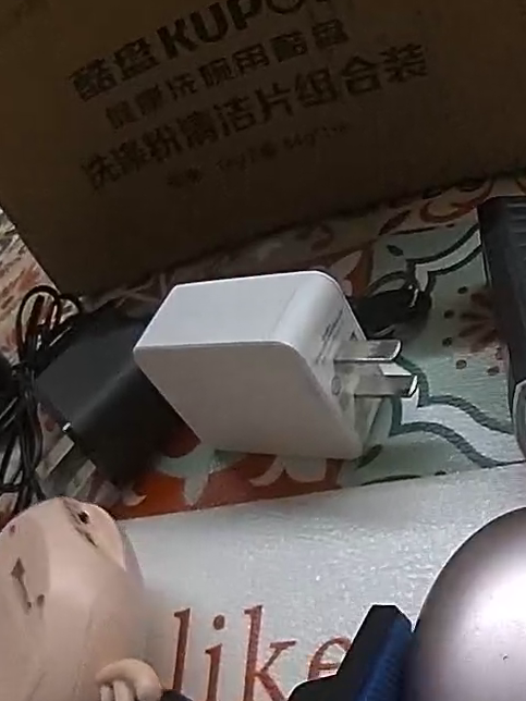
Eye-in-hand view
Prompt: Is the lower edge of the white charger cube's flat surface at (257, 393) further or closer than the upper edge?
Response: further

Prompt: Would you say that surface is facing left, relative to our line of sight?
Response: yes

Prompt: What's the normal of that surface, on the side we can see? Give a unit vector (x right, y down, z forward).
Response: (-0.40, 0.73, -0.55)

